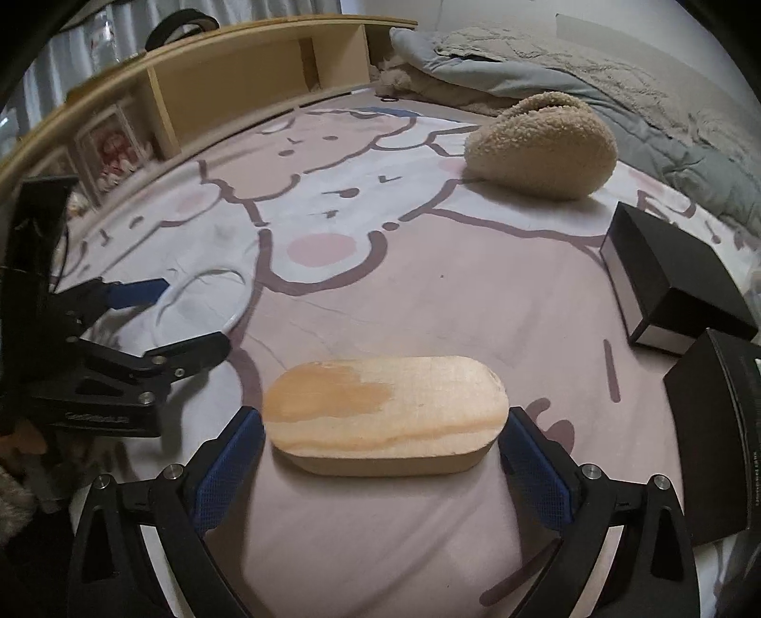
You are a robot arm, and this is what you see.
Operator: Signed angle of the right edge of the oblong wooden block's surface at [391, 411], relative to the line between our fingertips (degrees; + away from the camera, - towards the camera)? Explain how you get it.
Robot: Normal (right, down, forward): [-0.10, -0.70, -0.71]
Line between the fingertips: [1.00, 0.00, 0.00]
Result: -5
